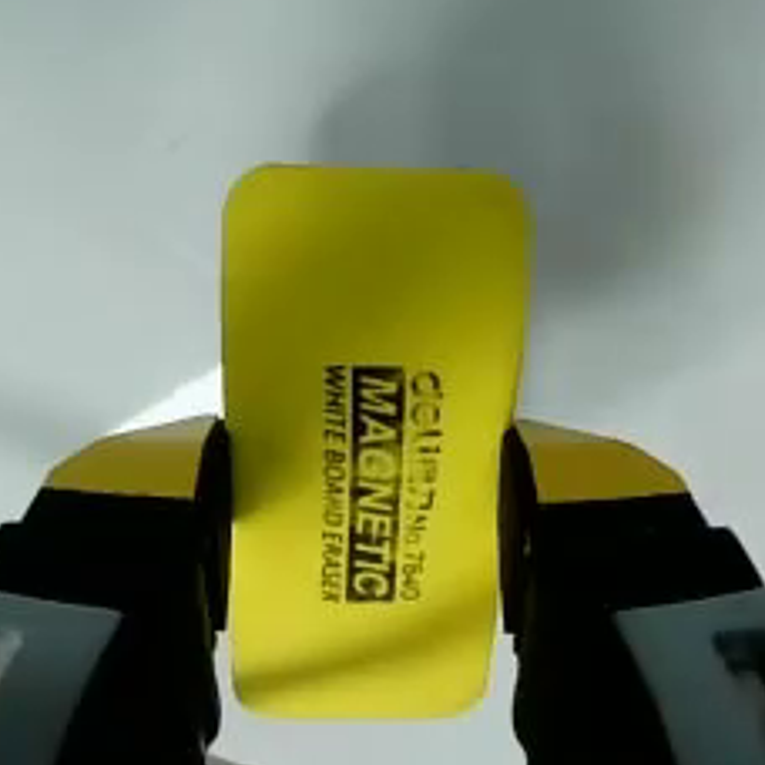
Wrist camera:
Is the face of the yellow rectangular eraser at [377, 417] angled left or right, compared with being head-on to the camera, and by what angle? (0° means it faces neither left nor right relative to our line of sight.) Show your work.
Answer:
Normal (right, down, forward): x=0.05, y=0.22, z=-0.97
Result: 3° right.
